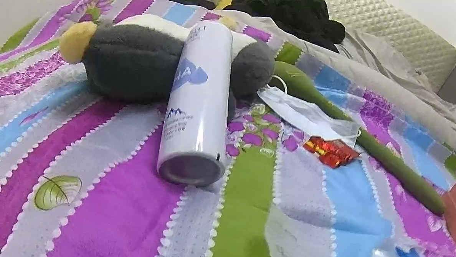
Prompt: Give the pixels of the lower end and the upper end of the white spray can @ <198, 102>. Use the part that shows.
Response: <189, 185> and <215, 21>

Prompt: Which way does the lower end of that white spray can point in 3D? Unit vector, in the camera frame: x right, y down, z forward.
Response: [-0.02, 0.79, -0.61]

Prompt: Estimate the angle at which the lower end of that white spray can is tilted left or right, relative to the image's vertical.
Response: 9 degrees left

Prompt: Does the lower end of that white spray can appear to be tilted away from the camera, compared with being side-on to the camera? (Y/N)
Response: N

